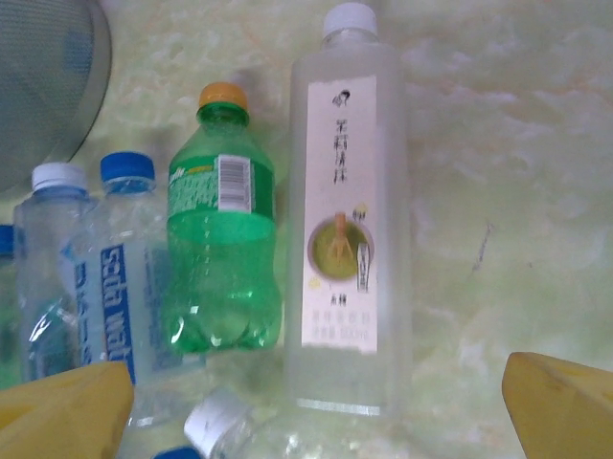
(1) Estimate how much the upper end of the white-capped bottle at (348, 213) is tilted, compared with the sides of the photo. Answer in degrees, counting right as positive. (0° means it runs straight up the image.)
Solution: 0
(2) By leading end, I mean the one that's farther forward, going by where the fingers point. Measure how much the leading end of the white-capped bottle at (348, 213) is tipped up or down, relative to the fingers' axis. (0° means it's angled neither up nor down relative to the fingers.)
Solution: 56 degrees up.
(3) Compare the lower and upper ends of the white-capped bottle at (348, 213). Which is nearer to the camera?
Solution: The lower end.
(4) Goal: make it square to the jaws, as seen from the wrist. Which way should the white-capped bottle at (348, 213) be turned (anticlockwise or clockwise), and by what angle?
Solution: Turn it 3 degrees anticlockwise.
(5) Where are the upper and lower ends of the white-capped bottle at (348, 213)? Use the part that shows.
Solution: (349, 3) and (346, 413)
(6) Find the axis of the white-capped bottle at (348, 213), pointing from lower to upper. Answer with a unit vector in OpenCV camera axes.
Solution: (0.02, -0.99, 0.16)
